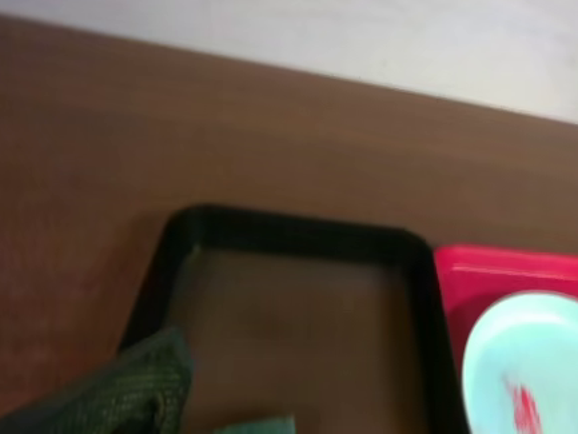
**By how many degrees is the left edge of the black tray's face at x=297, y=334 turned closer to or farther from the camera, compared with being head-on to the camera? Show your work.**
Normal (right, down, forward): (0.11, -0.69, -0.72)
Result: 7° closer

